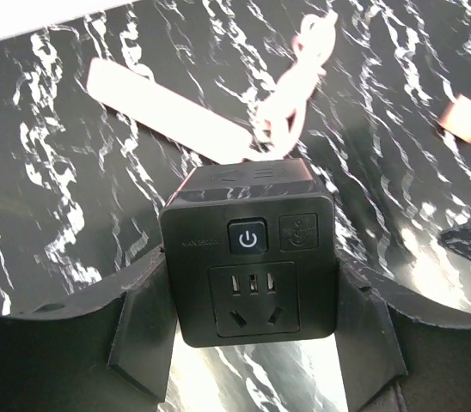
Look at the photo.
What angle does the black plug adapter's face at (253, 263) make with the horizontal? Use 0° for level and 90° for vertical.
29 degrees
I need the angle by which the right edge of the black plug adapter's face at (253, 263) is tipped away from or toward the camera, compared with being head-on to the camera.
1 degree toward the camera
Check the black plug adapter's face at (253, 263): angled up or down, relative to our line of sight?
down
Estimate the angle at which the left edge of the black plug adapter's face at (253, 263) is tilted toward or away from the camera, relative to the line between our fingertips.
0 degrees
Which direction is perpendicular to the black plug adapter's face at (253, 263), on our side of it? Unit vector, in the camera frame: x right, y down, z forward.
x=-0.07, y=0.28, z=-0.96
